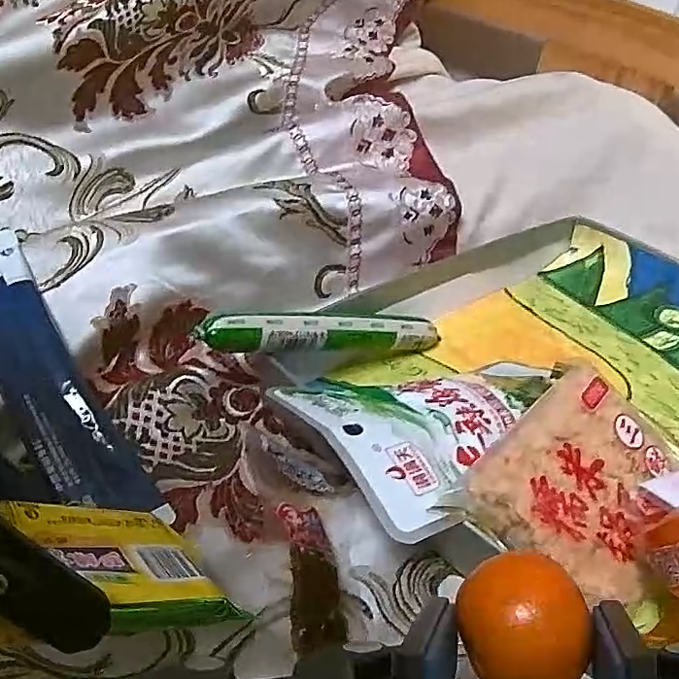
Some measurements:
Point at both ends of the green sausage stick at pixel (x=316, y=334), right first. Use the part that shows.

(x=438, y=337) and (x=195, y=333)

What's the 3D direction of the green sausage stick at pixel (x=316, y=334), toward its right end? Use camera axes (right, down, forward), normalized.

[0.78, 0.02, 0.63]

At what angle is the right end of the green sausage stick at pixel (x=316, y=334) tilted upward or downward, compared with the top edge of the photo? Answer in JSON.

{"direction": "down", "degrees": 1}

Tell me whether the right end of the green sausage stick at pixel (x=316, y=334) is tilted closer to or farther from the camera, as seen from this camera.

Farther

